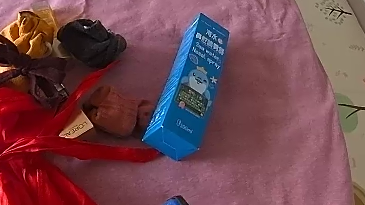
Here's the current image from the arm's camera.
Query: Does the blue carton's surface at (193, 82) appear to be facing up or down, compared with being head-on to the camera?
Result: up
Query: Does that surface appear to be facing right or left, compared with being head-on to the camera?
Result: right
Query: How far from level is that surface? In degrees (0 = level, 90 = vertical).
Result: 20 deg
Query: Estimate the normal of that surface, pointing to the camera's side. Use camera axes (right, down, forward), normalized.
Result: x=0.48, y=-0.41, z=-0.78
